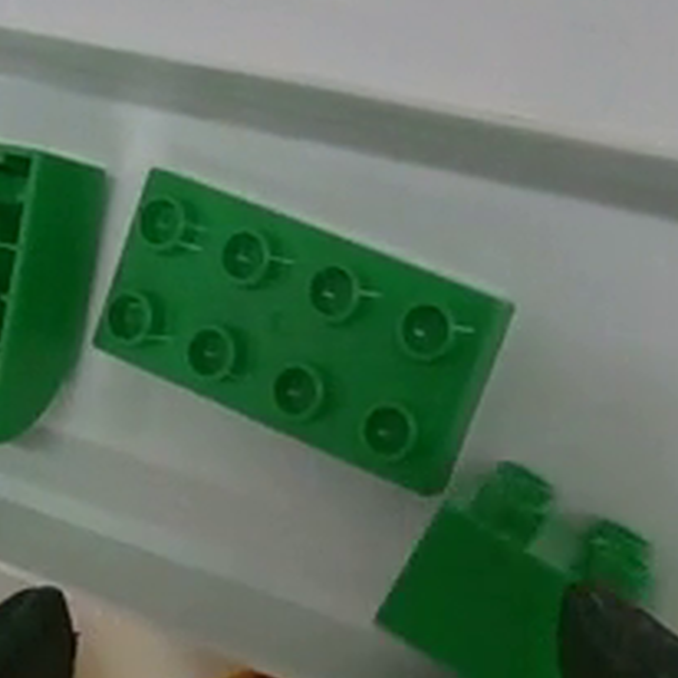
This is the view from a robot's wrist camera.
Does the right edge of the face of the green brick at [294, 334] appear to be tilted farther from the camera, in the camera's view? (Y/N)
N
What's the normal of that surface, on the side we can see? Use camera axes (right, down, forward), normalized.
[-0.40, -0.01, -0.92]
